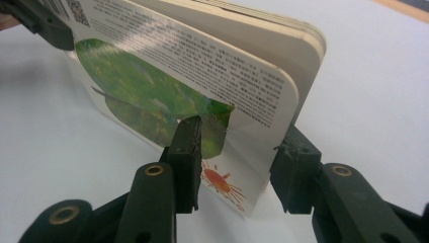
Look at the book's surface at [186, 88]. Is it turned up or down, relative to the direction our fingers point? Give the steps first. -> Normal (right, down, forward): [-0.59, 0.56, -0.59]
Fingers: [-0.01, -0.31, 0.95]
Result: Down.
